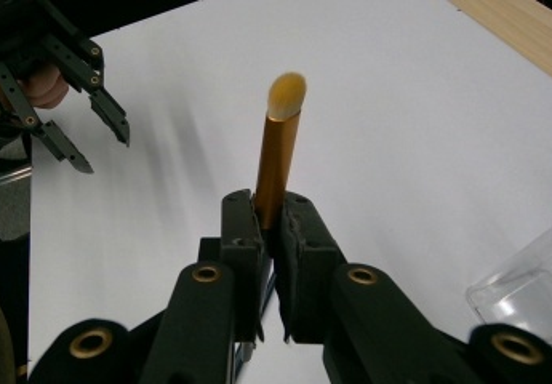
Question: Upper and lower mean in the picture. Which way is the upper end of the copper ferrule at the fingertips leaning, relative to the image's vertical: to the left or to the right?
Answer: Right.

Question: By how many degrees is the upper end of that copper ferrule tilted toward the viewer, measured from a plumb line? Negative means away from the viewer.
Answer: -20

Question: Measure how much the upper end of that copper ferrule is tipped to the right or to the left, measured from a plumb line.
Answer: Right by 16 degrees.

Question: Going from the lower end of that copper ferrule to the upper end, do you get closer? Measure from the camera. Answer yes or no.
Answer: Yes.

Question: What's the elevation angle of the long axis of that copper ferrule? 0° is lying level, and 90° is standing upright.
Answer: 65 degrees.

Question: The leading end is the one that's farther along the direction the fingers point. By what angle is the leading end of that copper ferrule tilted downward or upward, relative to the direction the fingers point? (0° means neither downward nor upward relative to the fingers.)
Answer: Down by 70 degrees.

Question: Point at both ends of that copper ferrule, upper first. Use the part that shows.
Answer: 284,110 and 264,228

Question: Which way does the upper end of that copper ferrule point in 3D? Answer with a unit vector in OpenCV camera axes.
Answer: [0.14, -0.79, -0.60]

